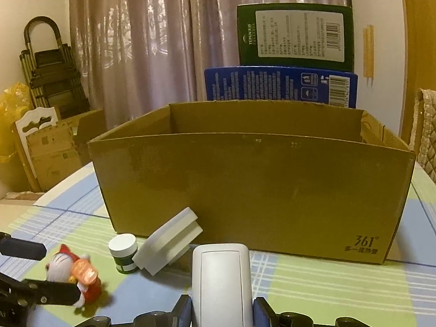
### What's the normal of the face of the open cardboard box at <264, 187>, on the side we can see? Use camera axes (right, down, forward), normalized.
[-0.28, 0.37, -0.88]

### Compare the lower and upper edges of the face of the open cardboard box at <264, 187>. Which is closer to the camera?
The upper edge.

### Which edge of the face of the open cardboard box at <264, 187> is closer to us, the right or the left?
The right edge.

